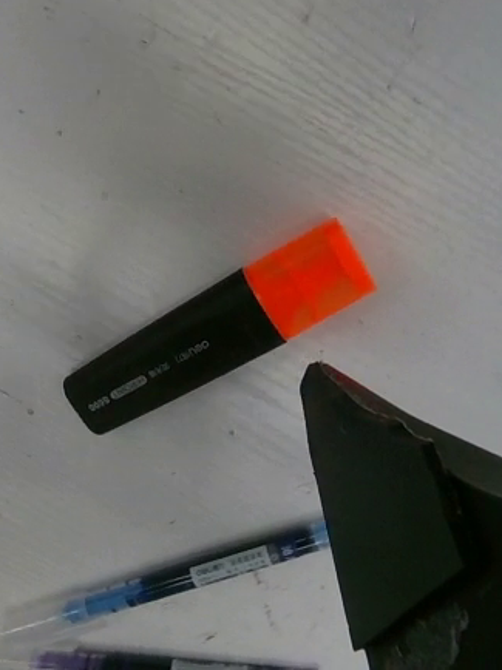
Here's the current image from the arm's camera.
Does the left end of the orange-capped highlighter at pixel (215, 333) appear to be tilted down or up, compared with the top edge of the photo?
Down

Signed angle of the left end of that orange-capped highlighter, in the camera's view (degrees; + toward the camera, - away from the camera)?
-15

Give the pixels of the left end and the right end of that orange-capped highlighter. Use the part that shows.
(75, 412) and (357, 252)

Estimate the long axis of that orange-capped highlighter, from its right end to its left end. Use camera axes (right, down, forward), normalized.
(-0.86, 0.48, 0.19)

